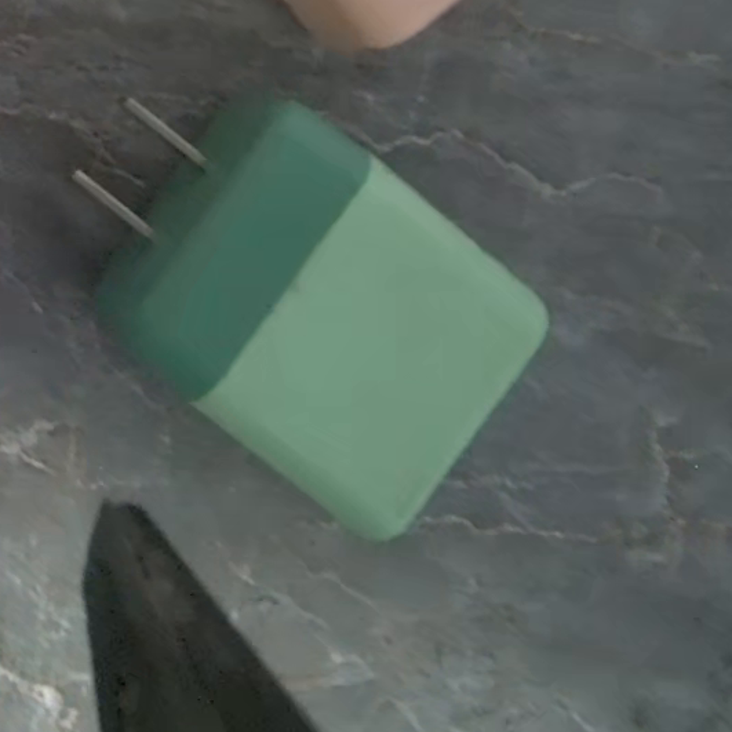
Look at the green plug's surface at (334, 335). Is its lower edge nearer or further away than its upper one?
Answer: Further away
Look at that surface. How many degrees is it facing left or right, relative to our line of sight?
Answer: Right by 25 deg
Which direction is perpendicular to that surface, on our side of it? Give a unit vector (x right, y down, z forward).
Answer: x=0.43, y=0.27, z=-0.86
